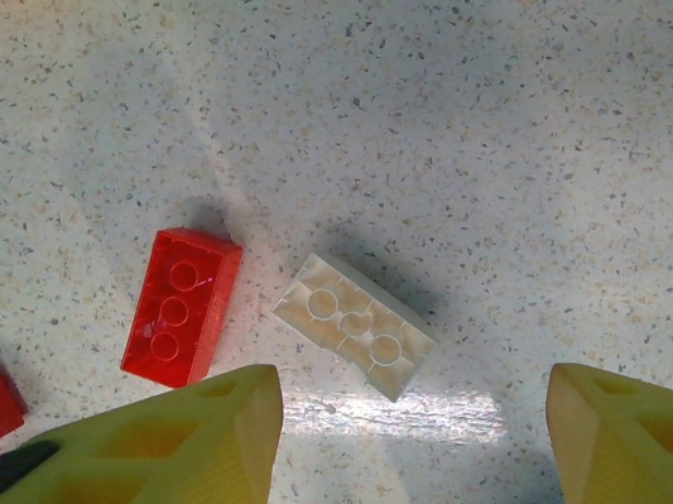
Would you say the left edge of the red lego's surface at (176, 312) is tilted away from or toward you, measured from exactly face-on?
away from me
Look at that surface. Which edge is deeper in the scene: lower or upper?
the lower edge
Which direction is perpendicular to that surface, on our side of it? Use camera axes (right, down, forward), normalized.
x=-0.22, y=0.11, z=-0.97
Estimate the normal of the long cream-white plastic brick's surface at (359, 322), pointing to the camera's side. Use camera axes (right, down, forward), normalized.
x=-0.20, y=0.20, z=-0.96
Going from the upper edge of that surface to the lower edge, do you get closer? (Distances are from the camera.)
no
